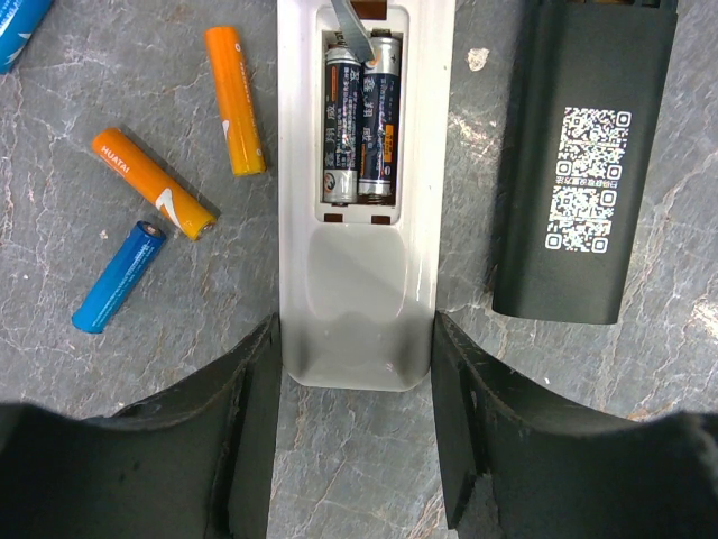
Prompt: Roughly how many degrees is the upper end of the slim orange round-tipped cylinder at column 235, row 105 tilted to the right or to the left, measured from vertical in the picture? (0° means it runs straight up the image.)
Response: Left by 12°

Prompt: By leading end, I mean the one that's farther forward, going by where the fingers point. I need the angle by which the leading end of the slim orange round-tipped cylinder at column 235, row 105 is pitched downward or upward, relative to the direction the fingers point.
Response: Up by 52°

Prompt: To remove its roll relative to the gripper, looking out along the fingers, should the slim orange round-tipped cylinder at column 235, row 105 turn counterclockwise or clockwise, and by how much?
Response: Turn it CW by 11°

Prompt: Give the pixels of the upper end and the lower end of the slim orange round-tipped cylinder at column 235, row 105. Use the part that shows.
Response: column 218, row 28 and column 249, row 174

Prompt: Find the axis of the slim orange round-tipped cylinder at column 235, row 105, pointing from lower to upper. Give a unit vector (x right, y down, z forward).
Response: (-0.17, -0.97, -0.20)

